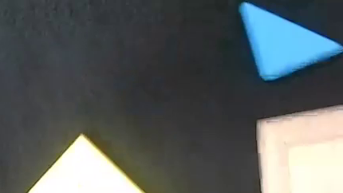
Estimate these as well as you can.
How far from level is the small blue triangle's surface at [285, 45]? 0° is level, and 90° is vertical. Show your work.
Normal (right, down, forward): (0.18, 0.05, -0.98)
Up: (0.16, 0.04, -0.99)
Result: 1°.
